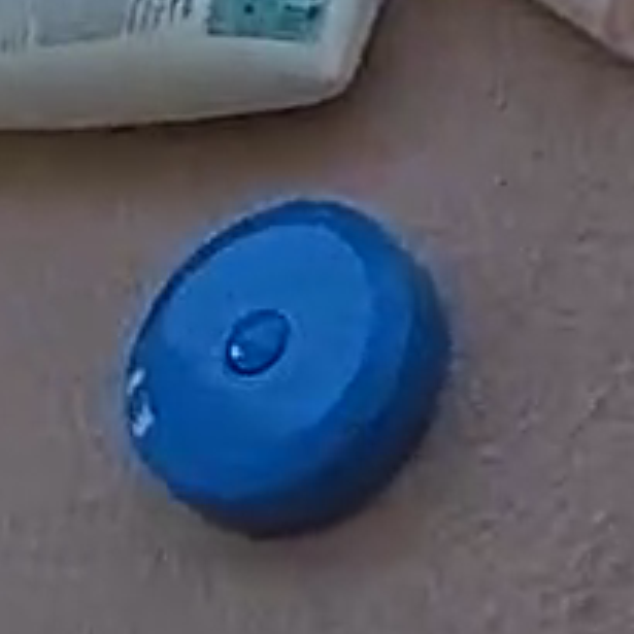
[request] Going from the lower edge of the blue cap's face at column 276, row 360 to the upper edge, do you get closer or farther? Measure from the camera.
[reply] farther
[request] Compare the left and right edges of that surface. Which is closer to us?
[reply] the right edge
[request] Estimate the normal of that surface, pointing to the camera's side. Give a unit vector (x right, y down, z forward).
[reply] [-0.51, -0.46, -0.73]
